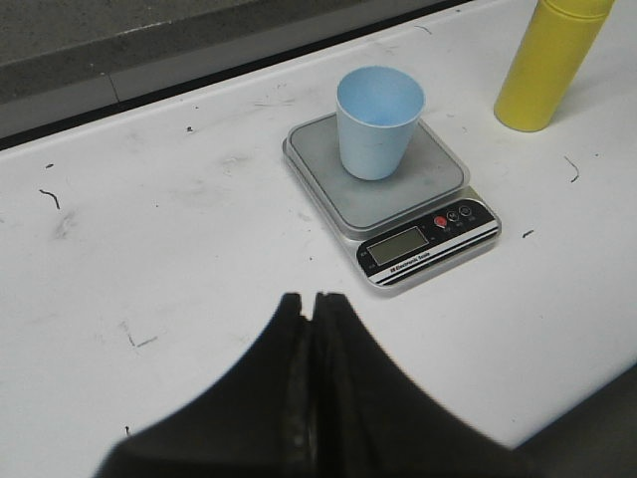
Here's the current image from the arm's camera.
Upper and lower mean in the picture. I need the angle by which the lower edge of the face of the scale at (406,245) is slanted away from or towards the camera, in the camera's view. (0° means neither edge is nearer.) towards the camera by 28°
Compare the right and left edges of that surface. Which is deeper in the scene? the right edge
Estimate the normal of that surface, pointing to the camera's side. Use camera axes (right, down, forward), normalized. [0.10, -0.47, -0.88]
